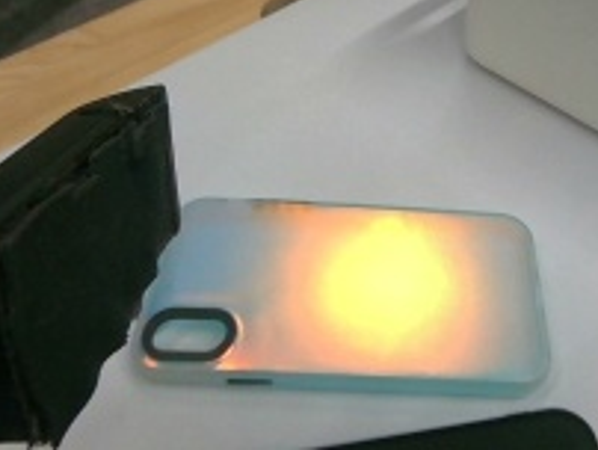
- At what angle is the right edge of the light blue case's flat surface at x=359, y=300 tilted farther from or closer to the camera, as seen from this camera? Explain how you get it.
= Normal (right, down, forward): x=-0.09, y=-0.59, z=-0.80
Result: closer to the camera by 2 degrees
